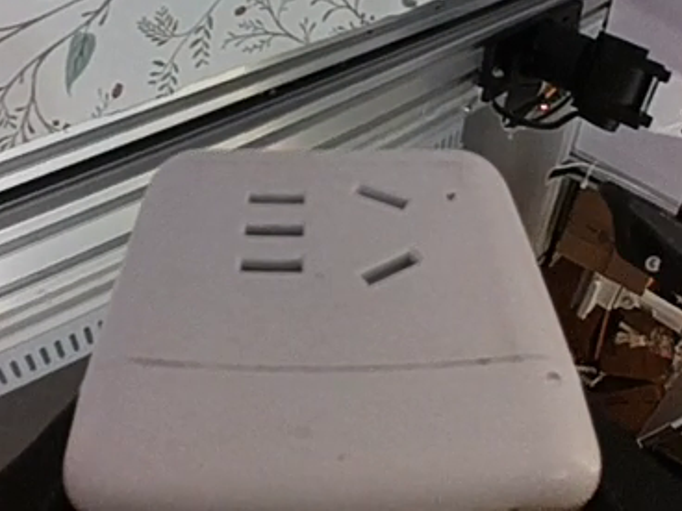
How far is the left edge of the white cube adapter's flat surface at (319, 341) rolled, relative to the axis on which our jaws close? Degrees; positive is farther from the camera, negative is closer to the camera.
3
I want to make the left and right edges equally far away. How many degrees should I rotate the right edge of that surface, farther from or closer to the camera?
Turn it farther from the camera by 4°.
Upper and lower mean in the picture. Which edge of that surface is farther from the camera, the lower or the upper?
The upper edge.
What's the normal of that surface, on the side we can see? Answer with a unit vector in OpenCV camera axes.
[-0.04, -0.66, -0.75]
